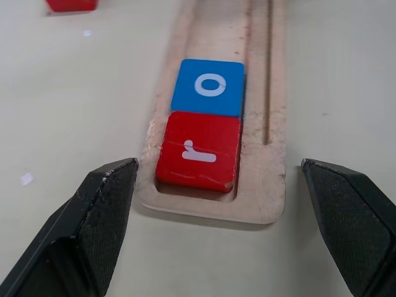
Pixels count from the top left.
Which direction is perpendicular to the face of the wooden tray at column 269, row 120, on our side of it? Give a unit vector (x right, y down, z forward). (-0.08, -0.43, -0.90)
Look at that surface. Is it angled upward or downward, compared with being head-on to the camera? Upward.
